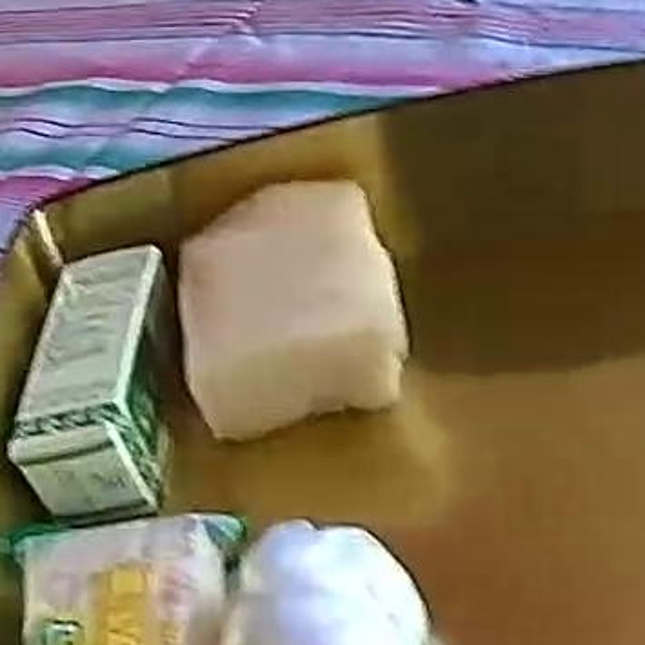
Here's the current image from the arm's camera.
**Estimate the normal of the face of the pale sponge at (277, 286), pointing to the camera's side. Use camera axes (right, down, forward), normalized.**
(-0.24, -0.69, -0.69)

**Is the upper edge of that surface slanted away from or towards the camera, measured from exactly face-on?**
Away

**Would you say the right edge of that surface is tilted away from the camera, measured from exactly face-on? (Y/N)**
N

